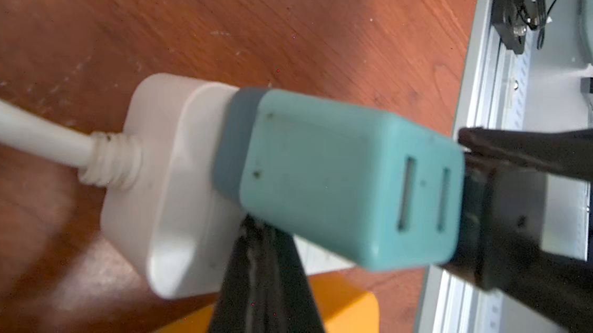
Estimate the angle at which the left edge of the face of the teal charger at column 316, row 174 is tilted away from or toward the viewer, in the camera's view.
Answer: 26 degrees away
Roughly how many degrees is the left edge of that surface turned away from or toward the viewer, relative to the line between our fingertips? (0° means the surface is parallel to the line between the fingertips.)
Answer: 33 degrees away
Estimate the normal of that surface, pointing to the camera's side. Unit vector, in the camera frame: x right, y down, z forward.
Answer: [-0.48, -0.08, -0.87]
